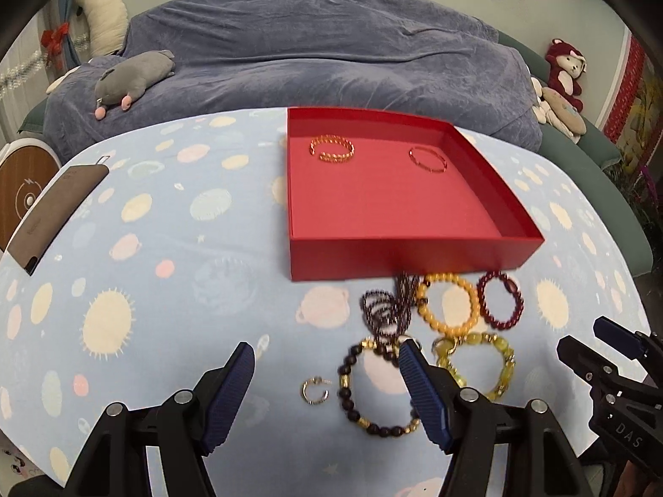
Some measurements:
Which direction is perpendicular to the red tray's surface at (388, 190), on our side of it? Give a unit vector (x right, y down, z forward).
[0.09, -0.62, -0.78]
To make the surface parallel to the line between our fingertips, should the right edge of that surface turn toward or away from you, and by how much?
Turn it toward me by 3°
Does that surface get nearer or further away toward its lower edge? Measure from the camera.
Nearer
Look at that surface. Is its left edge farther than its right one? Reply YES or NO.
NO
